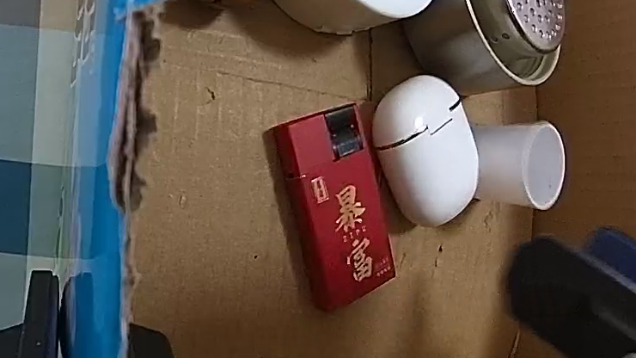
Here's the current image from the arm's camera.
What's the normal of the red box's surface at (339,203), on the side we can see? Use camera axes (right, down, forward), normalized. (0.54, 0.01, -0.84)
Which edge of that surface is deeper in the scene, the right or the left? right
